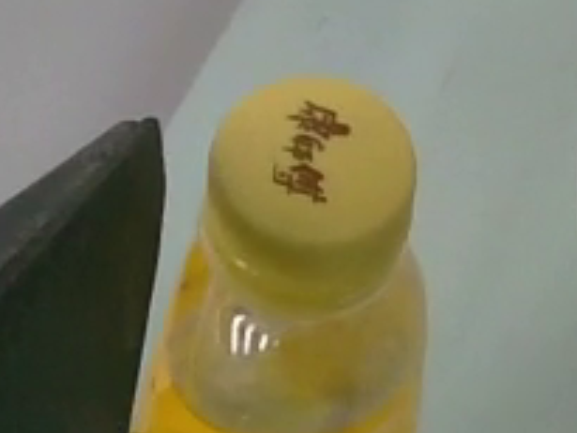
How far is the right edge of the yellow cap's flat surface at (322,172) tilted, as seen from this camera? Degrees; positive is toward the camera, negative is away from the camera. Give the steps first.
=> Normal (right, down, forward): (0.05, -0.25, -0.97)
Result: -5
